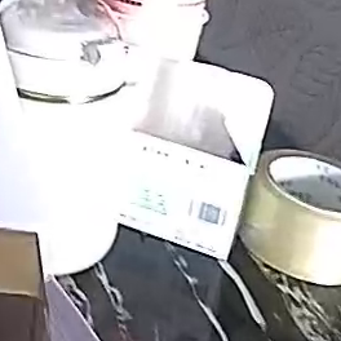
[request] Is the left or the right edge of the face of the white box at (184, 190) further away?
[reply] The left edge
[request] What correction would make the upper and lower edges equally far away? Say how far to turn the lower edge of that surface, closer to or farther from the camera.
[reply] Turn it 24° closer to the camera
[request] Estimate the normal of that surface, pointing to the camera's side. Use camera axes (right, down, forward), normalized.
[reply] x=-0.25, y=0.37, z=-0.89
